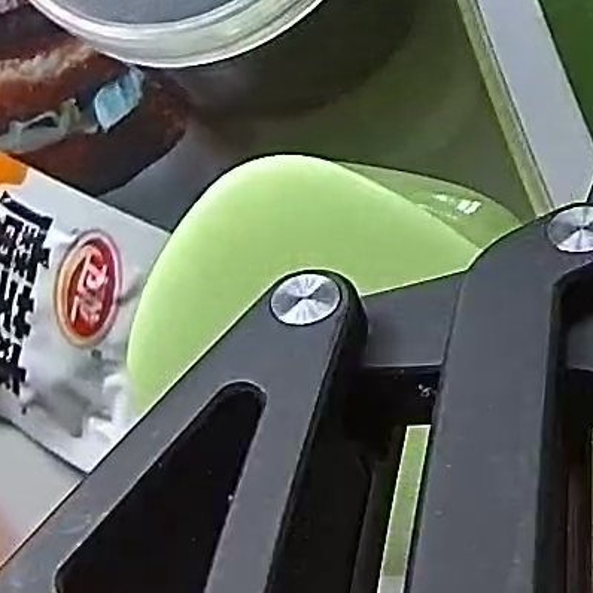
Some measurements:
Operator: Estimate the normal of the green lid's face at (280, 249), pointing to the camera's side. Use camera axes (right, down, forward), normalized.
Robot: (-0.18, 0.08, -0.98)
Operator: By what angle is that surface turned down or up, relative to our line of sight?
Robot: down by 1 degree
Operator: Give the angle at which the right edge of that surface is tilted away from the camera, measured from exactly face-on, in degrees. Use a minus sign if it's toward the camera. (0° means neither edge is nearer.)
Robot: -11
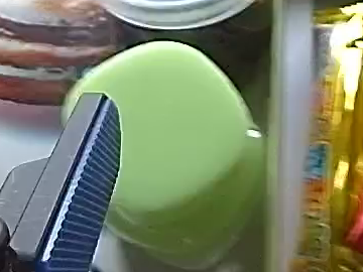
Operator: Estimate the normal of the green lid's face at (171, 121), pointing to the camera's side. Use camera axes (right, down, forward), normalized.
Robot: (-0.07, -0.37, -0.92)
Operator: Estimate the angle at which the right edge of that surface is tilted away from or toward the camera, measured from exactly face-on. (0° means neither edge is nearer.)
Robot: toward by 5 degrees
